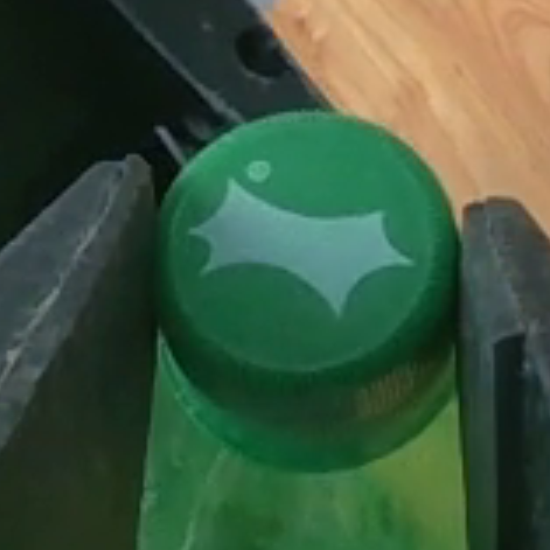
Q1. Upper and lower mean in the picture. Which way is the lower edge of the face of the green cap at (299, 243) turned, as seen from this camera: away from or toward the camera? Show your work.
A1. Normal (right, down, forward): [-0.15, -0.36, -0.92]
Result: toward

